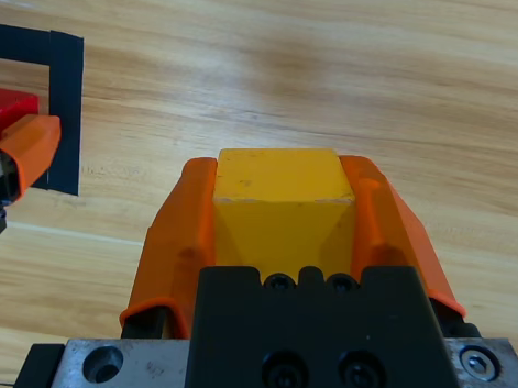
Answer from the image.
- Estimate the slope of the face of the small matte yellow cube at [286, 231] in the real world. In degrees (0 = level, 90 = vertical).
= 3°.
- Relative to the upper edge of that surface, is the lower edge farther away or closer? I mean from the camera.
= Farther away.
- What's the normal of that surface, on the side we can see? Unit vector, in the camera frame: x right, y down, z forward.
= [-0.01, 0.46, -0.89]
